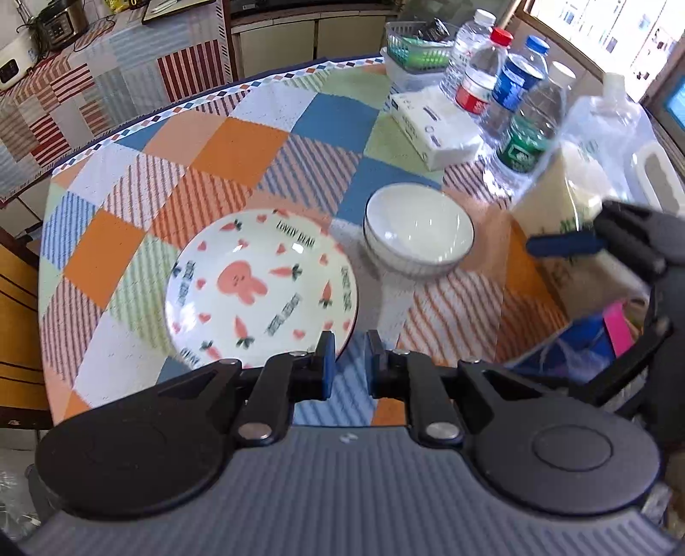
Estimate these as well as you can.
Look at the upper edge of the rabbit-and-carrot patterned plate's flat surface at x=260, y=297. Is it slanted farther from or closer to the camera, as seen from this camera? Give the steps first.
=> Normal (right, down, forward): [0.08, -0.36, -0.93]
Result: farther
